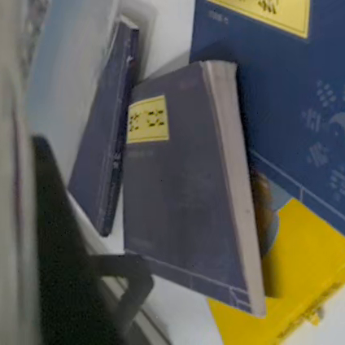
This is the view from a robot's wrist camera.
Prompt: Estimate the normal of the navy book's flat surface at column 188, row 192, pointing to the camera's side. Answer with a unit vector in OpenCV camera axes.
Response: (-0.90, 0.05, -0.43)

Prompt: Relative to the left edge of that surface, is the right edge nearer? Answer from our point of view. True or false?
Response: True.

